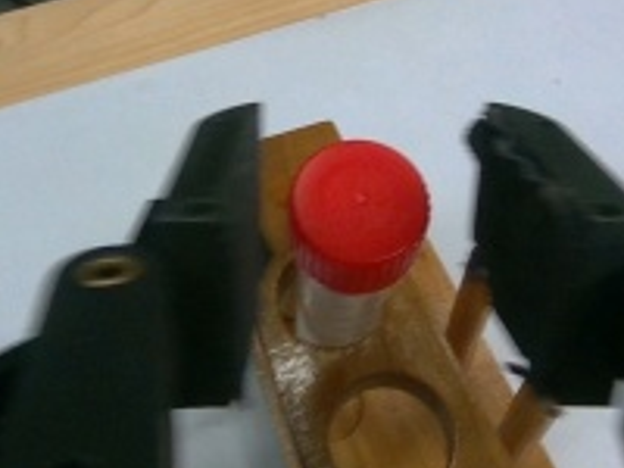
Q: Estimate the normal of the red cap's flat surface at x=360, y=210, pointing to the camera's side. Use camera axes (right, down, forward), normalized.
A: (0.05, -0.29, -0.96)
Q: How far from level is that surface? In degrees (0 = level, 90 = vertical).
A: 16 deg
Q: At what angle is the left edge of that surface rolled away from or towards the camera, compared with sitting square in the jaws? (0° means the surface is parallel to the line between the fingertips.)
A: Towards the camera by 3 deg
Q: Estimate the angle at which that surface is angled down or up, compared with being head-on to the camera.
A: Up by 19 deg
